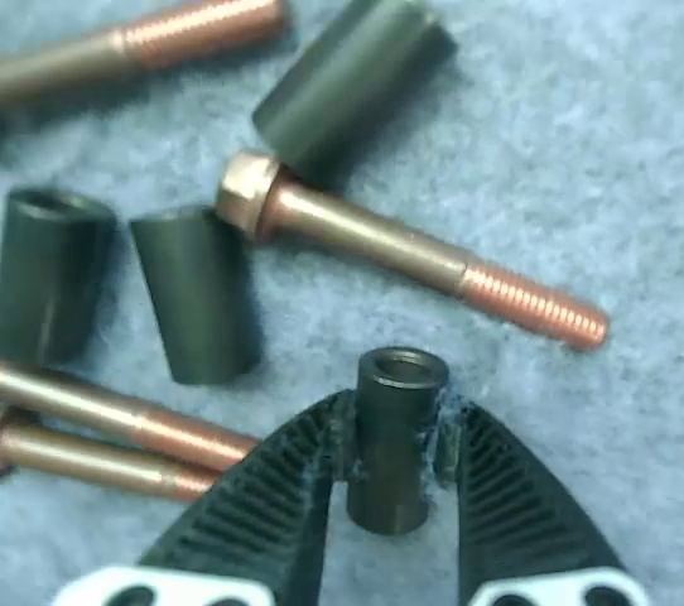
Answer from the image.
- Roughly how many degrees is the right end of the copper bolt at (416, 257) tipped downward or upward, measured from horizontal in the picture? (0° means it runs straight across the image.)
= Downward by 22°
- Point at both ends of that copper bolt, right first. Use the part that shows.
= (606, 334) and (222, 178)
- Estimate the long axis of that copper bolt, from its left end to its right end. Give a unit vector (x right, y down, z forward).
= x=0.93, y=0.37, z=-0.02
